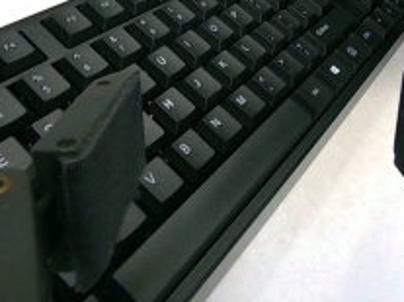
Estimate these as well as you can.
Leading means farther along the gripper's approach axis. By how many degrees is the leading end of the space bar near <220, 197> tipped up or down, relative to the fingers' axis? Up by 16°.
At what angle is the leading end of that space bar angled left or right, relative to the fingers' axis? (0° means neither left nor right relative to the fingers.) Right by 35°.
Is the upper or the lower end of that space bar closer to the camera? Lower.
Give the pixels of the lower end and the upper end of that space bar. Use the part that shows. <129, 300> and <300, 107>
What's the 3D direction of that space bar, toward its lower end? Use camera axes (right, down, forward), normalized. x=-0.61, y=0.58, z=-0.54
